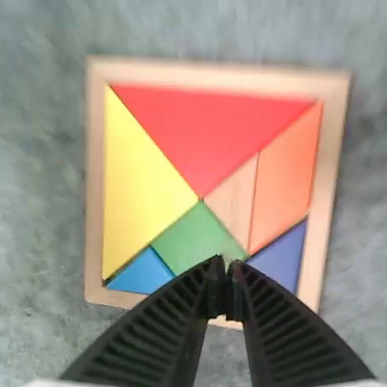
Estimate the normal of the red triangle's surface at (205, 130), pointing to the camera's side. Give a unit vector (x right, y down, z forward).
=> [-0.35, 0.14, -0.93]
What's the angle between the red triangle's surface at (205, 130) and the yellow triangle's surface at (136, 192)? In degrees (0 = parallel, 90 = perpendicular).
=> 1°.
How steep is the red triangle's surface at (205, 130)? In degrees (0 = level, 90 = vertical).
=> 1°.
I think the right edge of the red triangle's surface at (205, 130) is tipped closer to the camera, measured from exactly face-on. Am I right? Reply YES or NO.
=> YES
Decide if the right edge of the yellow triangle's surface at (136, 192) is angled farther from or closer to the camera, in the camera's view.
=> Closer.
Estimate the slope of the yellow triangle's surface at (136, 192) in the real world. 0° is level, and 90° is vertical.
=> 0°.
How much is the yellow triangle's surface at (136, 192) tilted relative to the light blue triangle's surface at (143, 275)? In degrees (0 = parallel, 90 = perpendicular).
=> 2°.
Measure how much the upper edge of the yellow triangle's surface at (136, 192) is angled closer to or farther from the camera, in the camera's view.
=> Closer by 10°.
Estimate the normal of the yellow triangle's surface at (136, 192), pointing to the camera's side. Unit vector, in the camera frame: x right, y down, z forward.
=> [-0.35, 0.15, -0.92]
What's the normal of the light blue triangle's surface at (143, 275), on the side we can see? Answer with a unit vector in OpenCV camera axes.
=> [-0.33, 0.17, -0.93]
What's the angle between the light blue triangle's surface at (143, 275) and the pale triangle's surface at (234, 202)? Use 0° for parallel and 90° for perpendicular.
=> 1°.
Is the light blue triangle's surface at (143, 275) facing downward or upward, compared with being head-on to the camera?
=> Down.
